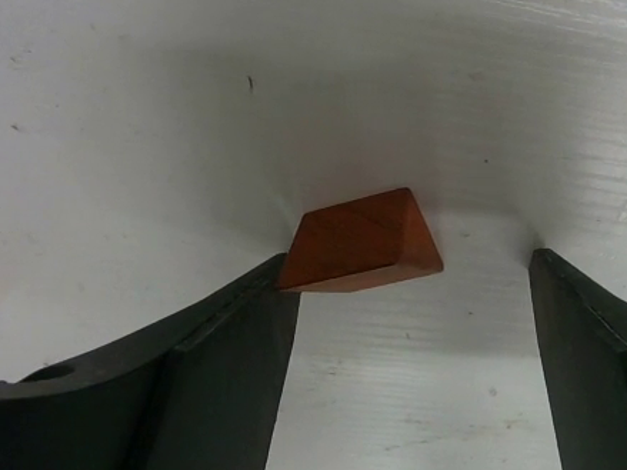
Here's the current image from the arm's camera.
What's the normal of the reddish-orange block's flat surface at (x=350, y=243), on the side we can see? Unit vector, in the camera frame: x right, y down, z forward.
[-0.41, -0.76, -0.50]
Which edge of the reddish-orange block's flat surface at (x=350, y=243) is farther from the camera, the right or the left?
The left edge
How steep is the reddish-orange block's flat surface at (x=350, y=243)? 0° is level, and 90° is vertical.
89°
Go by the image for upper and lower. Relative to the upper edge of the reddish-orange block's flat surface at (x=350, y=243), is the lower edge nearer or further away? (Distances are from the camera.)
Nearer
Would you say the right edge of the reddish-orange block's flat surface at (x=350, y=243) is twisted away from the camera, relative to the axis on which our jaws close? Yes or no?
No
